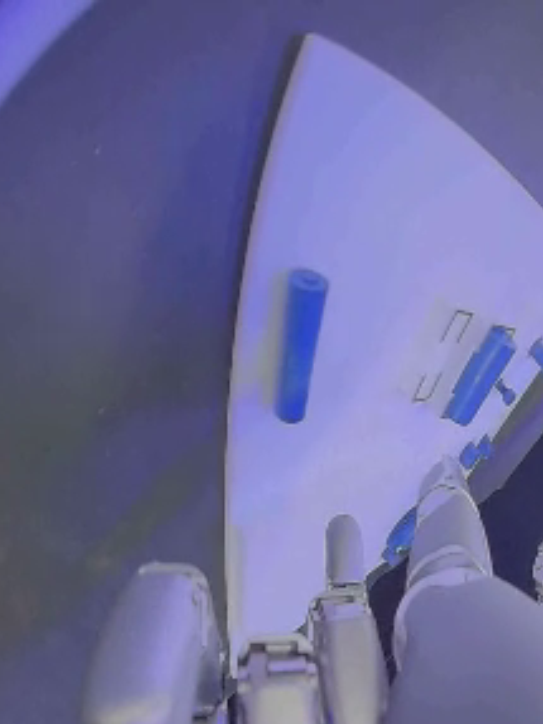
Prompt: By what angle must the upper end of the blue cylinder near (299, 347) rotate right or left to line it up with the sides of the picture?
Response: Turn it left by 9°.

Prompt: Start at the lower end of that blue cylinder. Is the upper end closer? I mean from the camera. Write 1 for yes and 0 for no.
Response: 1

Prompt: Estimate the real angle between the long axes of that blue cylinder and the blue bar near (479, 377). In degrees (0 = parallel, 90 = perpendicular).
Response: 5°.

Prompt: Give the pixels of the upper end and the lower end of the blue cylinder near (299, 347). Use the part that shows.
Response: (312, 270) and (289, 422)

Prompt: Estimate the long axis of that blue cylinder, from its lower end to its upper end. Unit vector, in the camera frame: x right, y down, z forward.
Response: (0.08, -0.83, -0.55)

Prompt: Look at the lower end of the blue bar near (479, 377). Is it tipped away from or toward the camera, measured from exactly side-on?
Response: Away.

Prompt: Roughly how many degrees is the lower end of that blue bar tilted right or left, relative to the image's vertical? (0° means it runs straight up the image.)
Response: Left by 31°.

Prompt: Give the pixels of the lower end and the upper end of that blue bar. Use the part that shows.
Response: (452, 423) and (507, 330)

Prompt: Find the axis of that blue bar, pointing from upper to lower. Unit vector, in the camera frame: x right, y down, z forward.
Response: (-0.17, 0.83, 0.53)

